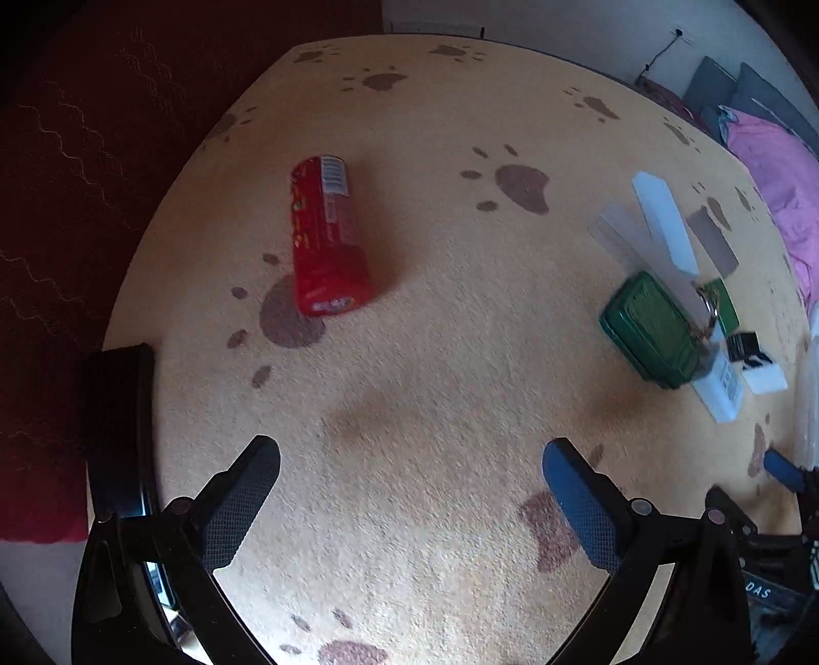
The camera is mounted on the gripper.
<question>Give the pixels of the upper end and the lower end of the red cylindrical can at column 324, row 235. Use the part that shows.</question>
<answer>column 315, row 156 and column 336, row 315</answer>
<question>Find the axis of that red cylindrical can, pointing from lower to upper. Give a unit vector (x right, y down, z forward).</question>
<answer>x=-0.24, y=-0.93, z=0.28</answer>
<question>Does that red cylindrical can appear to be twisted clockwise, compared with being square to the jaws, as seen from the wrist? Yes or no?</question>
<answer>No.</answer>
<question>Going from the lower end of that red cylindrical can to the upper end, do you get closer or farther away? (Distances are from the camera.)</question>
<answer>Farther away.</answer>
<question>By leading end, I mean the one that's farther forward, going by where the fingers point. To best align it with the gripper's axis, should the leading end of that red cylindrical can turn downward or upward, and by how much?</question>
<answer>Turn it down by 60°.</answer>
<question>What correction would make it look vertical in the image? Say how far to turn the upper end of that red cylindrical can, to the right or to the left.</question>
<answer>Turn it right by 8°.</answer>
